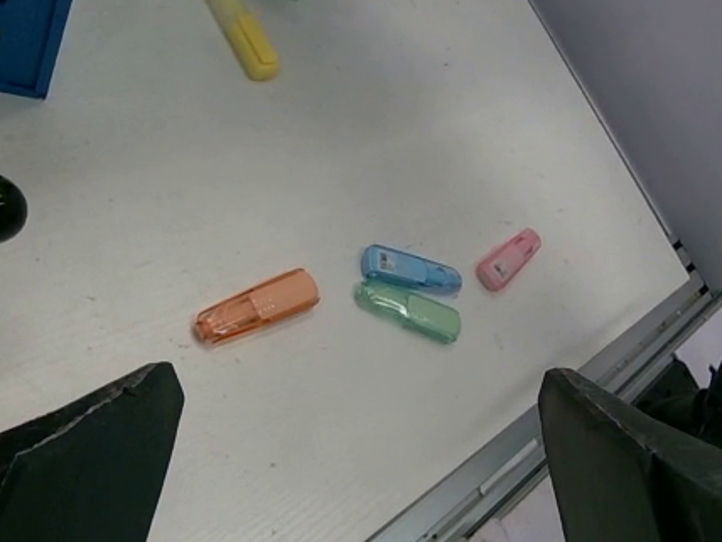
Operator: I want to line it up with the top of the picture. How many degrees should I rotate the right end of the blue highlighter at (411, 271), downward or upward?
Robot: turn it 14 deg upward
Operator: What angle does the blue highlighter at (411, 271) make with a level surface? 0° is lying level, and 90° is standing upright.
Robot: 2 deg
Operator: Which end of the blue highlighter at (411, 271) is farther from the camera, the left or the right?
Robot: the right end
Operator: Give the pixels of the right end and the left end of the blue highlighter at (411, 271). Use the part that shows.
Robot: (461, 283) and (361, 258)
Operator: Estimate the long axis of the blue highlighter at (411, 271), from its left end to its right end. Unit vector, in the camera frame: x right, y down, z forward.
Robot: [0.84, 0.20, 0.50]
